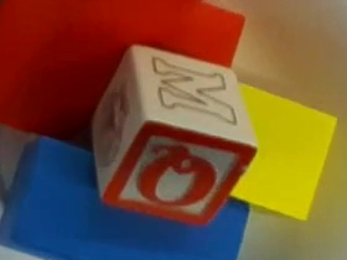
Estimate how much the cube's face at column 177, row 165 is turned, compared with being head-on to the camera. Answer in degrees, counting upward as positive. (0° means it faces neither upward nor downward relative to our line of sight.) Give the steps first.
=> Normal (right, down, forward): (0.20, 0.66, -0.72)
Result: -45
